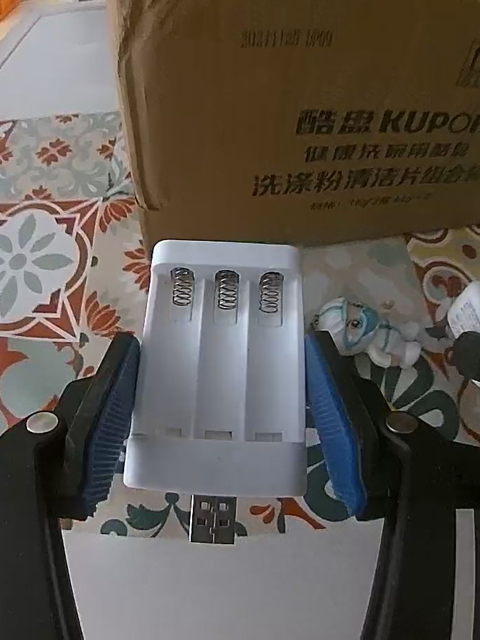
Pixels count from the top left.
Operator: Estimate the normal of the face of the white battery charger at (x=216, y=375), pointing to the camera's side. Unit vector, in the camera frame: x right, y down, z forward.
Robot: x=0.11, y=-0.31, z=-0.94
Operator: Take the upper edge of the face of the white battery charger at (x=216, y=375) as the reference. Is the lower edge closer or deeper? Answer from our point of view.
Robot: Closer.
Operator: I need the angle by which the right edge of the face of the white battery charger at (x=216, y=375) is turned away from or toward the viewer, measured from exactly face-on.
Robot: Away from the viewer by 3°.
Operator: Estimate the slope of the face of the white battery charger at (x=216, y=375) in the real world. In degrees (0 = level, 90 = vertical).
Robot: 11°.
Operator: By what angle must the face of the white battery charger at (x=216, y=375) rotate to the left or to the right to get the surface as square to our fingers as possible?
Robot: Turn it to the left by 4°.
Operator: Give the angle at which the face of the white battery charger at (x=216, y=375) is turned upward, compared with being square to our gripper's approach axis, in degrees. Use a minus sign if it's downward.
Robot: 45
